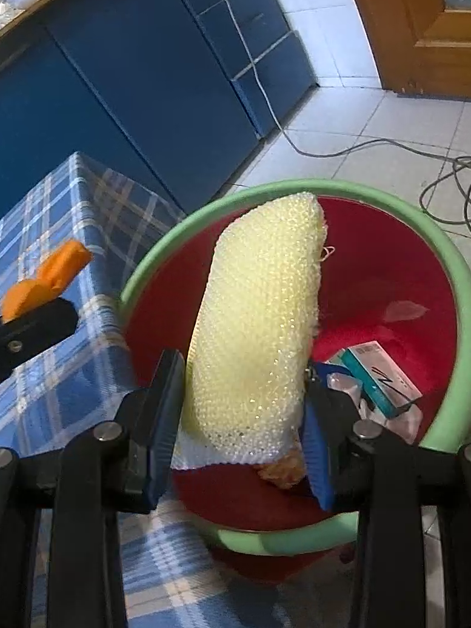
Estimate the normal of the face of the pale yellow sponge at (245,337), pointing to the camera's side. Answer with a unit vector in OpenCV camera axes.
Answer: x=-0.49, y=-0.31, z=-0.82
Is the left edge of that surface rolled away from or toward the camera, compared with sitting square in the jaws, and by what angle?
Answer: 29° away from the camera
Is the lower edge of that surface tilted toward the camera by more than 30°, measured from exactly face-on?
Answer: nope
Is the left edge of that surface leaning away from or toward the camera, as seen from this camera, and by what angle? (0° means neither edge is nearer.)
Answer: 29° away from the camera
